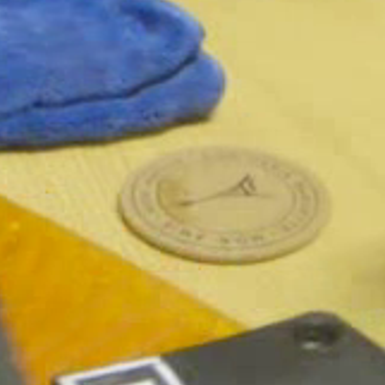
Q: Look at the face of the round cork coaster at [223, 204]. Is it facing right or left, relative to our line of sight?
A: right
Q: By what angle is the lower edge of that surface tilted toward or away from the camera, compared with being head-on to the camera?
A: 52 deg toward
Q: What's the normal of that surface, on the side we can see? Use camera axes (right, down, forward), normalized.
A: [0.15, -0.79, -0.59]
